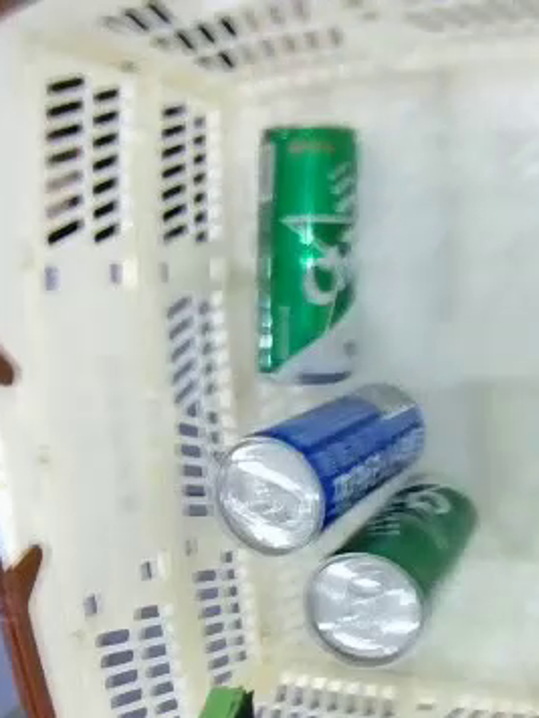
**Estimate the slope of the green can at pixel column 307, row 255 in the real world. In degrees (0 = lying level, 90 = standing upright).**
2 deg

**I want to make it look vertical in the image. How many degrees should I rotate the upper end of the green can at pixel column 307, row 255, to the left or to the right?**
turn it to the left by 1 deg

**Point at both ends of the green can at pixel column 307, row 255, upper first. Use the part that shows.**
column 311, row 127 and column 307, row 382

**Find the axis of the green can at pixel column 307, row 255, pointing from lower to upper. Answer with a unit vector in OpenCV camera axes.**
x=-0.02, y=-1.00, z=-0.09

